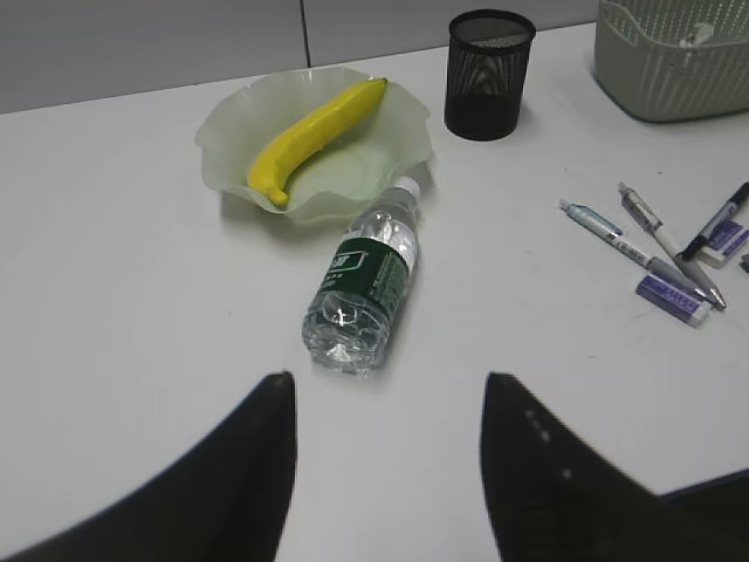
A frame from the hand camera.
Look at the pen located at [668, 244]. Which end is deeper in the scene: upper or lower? The upper end
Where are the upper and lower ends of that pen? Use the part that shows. [617, 185] and [724, 308]
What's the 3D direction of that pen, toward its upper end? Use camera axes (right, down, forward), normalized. (-0.26, -0.73, 0.64)
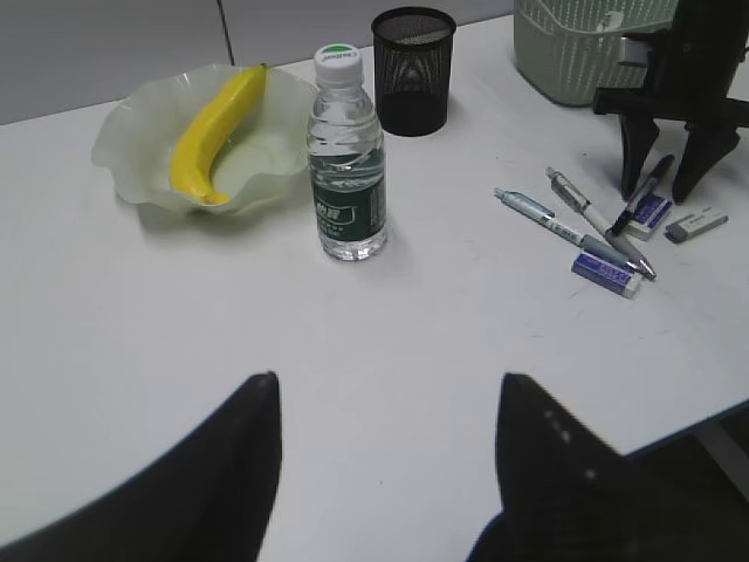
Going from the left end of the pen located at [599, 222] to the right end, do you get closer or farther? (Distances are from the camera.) Closer
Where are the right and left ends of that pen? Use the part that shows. [655, 277] and [545, 170]
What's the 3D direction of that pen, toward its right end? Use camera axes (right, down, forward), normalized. (0.38, 0.68, -0.62)
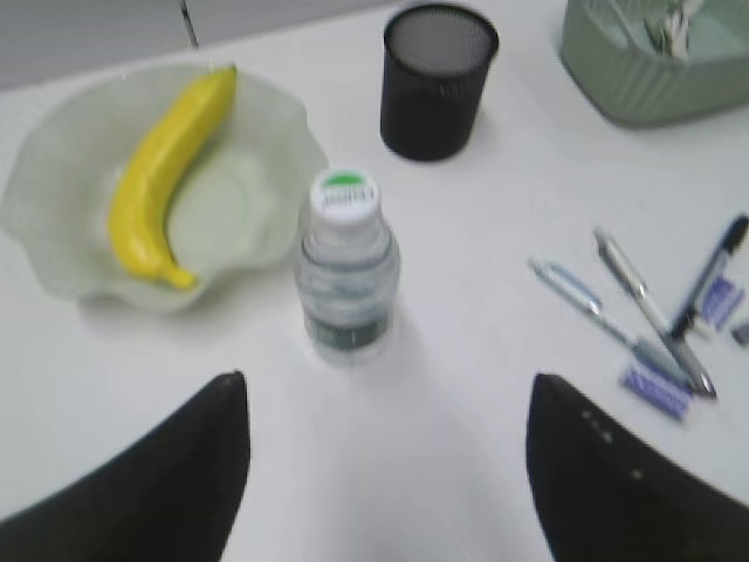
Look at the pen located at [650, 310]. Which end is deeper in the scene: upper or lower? The upper end
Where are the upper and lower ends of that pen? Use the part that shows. [593, 230] and [713, 398]
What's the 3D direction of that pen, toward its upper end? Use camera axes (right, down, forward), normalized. (-0.39, -0.83, 0.41)
